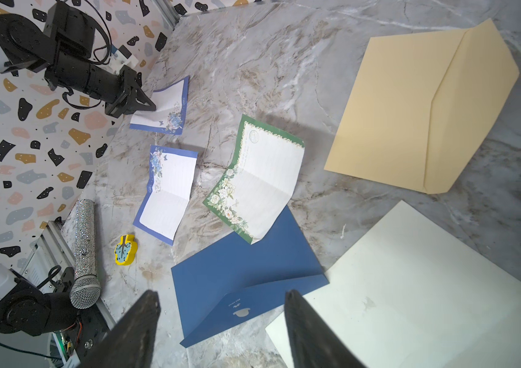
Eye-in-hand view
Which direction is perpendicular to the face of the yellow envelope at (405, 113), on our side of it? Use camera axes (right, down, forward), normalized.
(-0.33, -0.36, -0.87)
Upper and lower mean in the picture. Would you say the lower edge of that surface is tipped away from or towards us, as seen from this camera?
towards
